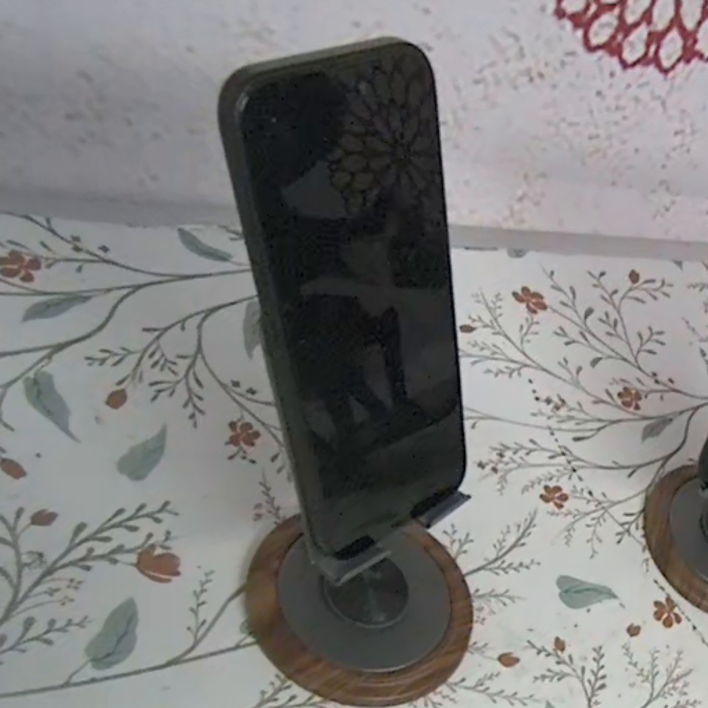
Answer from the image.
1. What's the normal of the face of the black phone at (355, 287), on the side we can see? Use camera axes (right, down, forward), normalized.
x=0.63, y=0.31, z=-0.72
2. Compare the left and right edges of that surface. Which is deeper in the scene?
Right
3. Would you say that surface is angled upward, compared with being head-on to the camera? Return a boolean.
False
